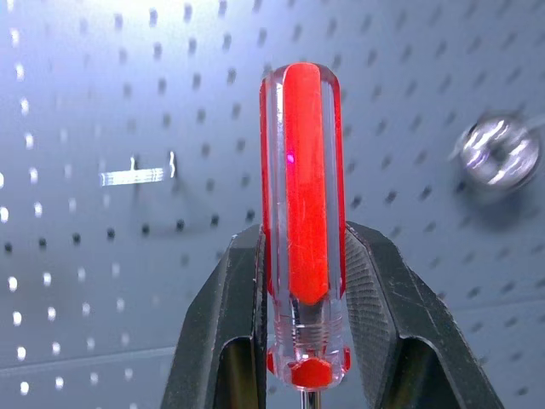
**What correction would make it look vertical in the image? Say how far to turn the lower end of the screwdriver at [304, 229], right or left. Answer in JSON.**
{"turn": "left", "degrees": 3}

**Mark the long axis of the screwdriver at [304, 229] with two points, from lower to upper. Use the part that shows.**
[314, 408] and [295, 63]

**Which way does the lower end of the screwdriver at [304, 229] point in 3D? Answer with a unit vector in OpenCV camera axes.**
x=0.06, y=1.00, z=0.02

